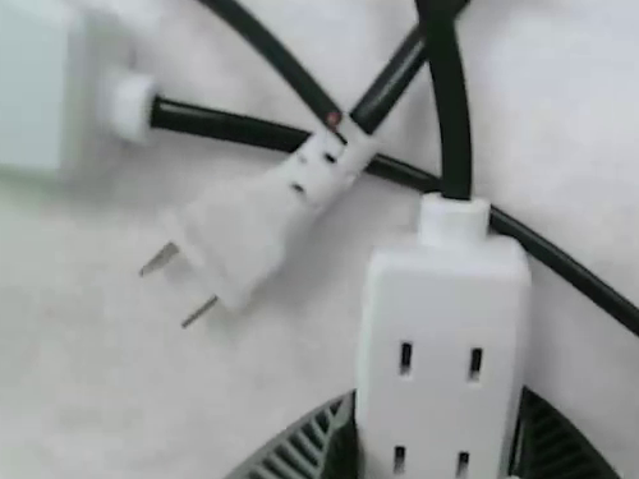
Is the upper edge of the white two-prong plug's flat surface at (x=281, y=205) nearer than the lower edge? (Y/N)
Y
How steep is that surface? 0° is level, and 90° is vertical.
5°
